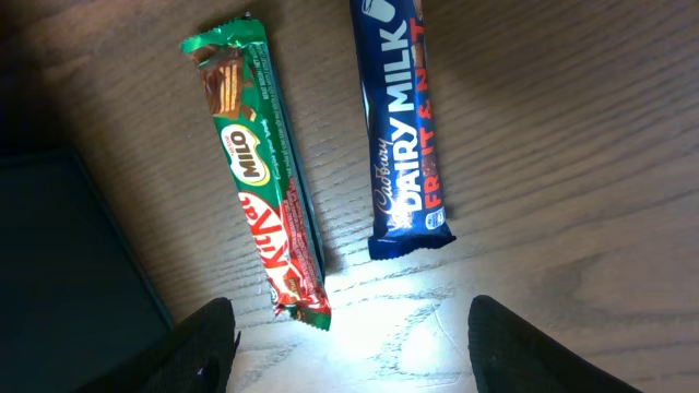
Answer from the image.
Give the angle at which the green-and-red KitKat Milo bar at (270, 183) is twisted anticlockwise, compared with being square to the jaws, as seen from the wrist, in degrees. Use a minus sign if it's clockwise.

13

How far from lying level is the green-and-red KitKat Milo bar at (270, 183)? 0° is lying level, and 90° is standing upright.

3 degrees.

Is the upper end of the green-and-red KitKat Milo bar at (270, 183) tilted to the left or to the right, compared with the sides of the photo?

To the left.

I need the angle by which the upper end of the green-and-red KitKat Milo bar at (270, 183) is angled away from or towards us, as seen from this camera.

Towards us by 9 degrees.

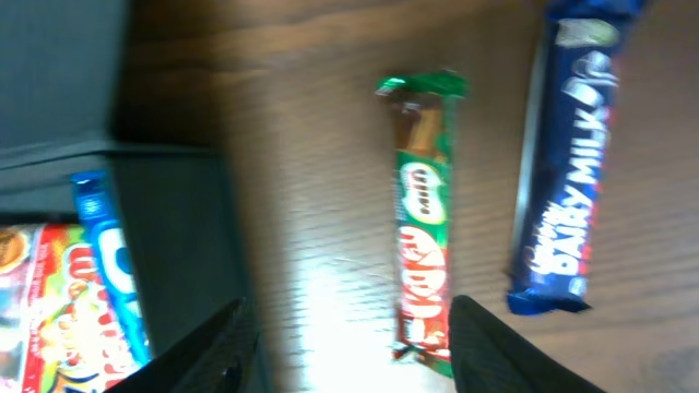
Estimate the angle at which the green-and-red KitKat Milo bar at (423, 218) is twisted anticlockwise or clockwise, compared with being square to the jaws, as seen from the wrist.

0 degrees.

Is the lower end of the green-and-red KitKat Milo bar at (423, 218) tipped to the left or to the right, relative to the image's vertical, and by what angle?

To the left by 1 degree.

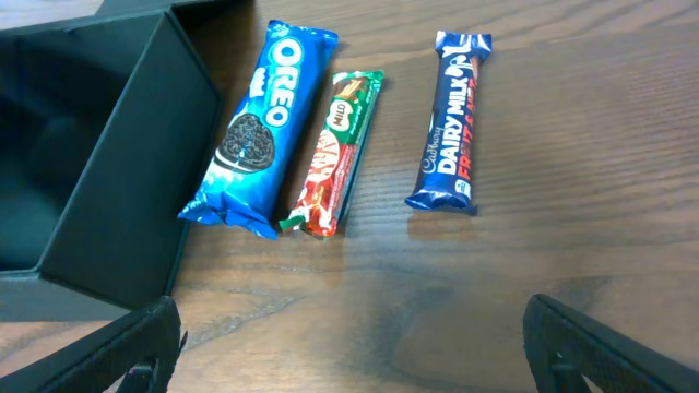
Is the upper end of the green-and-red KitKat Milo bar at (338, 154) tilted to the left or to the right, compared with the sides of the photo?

To the right.

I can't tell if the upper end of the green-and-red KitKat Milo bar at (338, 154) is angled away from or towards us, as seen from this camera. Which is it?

Away from us.

